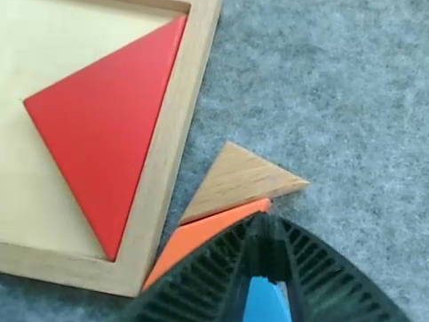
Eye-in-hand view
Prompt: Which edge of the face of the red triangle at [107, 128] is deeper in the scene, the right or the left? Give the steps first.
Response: Normal (right, down, forward): [-0.13, -0.23, -0.96]
Result: the left edge

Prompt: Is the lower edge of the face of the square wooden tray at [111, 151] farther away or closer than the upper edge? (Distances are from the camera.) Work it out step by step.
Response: Normal (right, down, forward): [-0.14, -0.23, -0.96]
Result: closer

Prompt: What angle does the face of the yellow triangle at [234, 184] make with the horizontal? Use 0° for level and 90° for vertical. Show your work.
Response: Normal (right, down, forward): [-0.18, -0.25, -0.95]
Up: [-0.13, -0.24, -0.96]
Result: 3 deg

